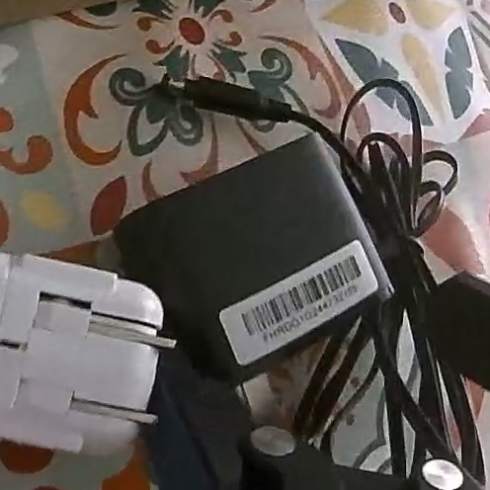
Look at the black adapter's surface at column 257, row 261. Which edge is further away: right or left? the right edge
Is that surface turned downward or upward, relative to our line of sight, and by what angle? upward by 12 degrees
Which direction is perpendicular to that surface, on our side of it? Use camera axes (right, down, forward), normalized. x=0.35, y=-0.21, z=-0.91
